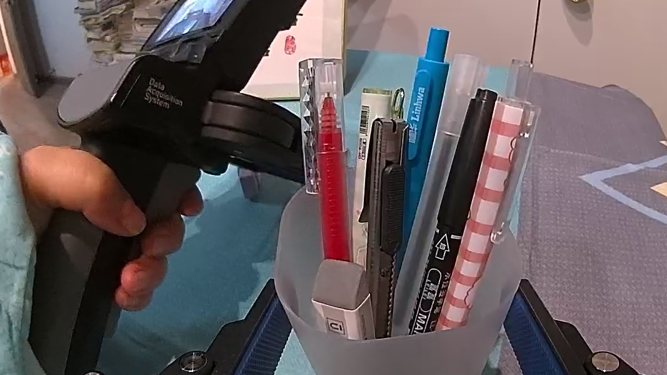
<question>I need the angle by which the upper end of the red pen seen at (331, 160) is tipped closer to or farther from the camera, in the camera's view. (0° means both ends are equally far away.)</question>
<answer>0°</answer>
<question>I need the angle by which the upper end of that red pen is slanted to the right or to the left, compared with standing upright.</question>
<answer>Right by 6°</answer>
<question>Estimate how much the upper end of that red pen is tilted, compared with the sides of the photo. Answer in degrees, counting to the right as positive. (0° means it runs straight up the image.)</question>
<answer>-3</answer>
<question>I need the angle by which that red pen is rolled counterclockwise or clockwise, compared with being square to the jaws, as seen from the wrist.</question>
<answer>CCW by 3°</answer>
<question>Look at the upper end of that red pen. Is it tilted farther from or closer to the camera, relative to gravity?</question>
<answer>Farther</answer>
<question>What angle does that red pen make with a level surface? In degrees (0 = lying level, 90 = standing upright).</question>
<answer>55°</answer>
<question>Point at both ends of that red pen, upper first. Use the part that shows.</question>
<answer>(328, 60) and (338, 261)</answer>
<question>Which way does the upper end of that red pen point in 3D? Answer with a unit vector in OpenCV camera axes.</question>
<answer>x=-0.06, y=-1.00, z=-0.06</answer>
